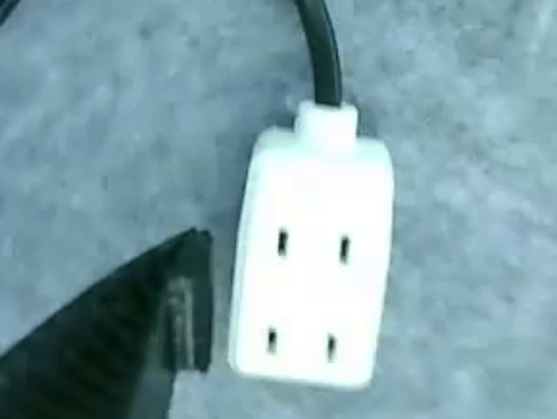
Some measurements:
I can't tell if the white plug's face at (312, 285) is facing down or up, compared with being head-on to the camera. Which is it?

Down.

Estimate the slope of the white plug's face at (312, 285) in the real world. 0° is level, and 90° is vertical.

8°.

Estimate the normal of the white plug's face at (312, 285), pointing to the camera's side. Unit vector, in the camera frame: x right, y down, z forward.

(0.00, 0.33, -0.95)

